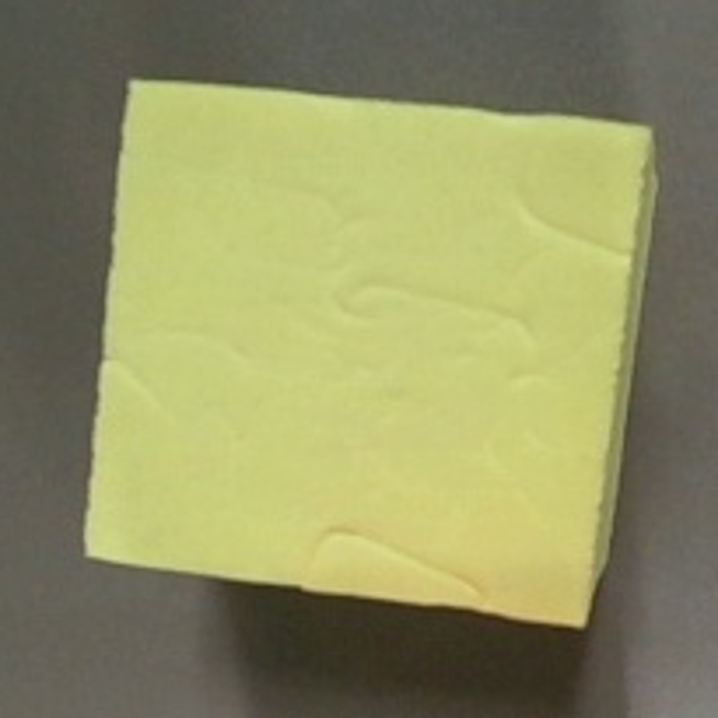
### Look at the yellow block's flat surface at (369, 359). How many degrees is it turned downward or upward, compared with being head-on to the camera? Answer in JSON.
{"direction": "up", "degrees": 1}

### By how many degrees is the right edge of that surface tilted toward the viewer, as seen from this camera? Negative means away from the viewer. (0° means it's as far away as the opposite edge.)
13

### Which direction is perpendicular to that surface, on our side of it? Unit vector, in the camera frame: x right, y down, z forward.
x=-0.23, y=-0.01, z=-0.97

